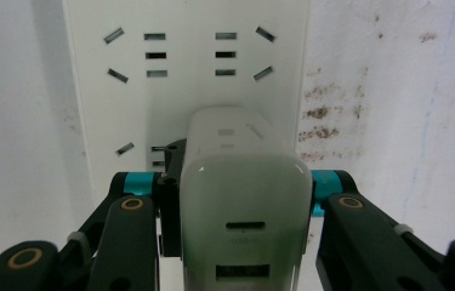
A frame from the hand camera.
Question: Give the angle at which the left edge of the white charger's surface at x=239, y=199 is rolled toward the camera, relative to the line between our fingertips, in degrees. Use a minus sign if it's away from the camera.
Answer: 1

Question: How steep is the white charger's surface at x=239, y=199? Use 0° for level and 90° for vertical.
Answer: 1 deg

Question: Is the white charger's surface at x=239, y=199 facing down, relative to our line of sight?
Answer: yes

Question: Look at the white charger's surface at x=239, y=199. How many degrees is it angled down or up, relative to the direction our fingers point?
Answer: 0 deg

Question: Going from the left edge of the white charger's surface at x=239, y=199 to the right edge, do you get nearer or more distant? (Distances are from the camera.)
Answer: more distant

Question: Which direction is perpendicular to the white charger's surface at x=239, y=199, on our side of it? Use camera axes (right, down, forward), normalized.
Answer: x=0.13, y=0.31, z=-0.94

